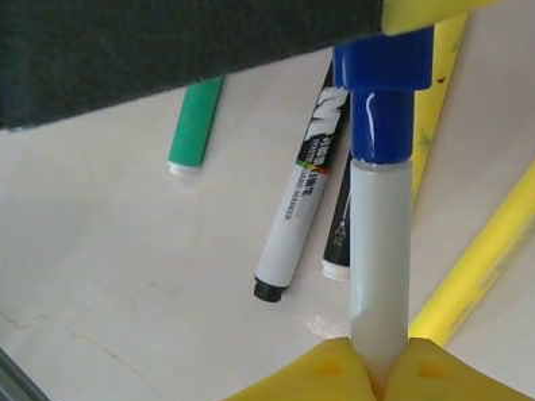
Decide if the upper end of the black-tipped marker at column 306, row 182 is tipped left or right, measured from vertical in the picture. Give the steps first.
Ends: upper column 346, row 66; lower column 265, row 301
Result: Right
